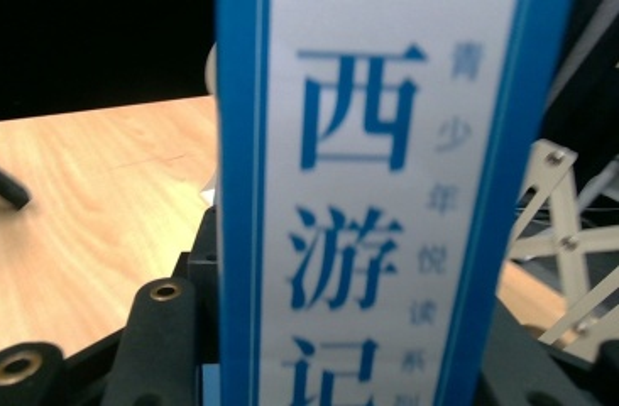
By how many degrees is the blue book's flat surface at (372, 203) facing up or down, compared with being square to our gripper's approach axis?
1° down.
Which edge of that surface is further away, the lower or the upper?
The lower edge.
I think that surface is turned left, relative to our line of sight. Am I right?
Nope.
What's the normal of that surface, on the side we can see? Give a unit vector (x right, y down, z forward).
x=0.11, y=0.32, z=-0.94
